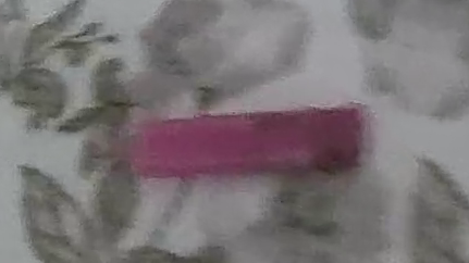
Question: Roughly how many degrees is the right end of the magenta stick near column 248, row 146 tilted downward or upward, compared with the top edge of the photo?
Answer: up by 4 deg

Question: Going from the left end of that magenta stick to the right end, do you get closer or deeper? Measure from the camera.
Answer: closer

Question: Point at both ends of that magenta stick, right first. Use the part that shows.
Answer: column 369, row 138 and column 128, row 153

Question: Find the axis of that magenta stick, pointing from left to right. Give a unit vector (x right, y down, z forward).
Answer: [0.93, -0.07, -0.37]

